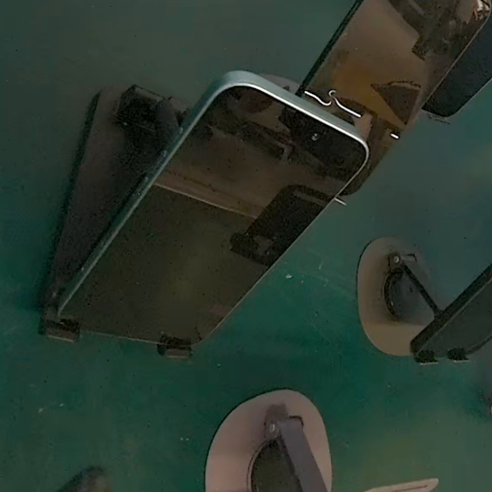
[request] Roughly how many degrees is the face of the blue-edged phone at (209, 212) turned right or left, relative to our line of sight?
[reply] 3 degrees right
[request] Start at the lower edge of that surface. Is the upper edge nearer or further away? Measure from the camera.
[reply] nearer
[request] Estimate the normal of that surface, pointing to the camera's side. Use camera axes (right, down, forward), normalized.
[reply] [0.09, 0.77, -0.63]
